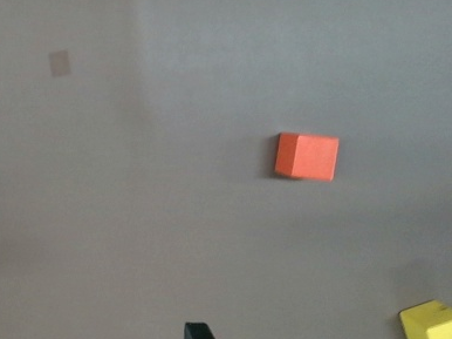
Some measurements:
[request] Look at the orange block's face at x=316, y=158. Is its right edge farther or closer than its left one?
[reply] farther
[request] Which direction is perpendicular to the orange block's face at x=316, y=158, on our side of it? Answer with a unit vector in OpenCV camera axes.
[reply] [0.26, 0.02, -0.96]
